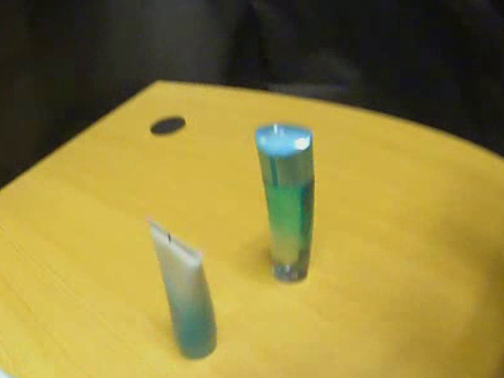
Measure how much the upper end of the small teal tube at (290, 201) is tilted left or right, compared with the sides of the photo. left by 3°
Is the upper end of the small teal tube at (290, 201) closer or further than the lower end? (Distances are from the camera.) closer
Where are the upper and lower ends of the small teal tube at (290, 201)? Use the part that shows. (281, 123) and (289, 281)
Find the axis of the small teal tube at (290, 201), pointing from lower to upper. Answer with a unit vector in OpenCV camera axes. [-0.10, -0.80, -0.60]
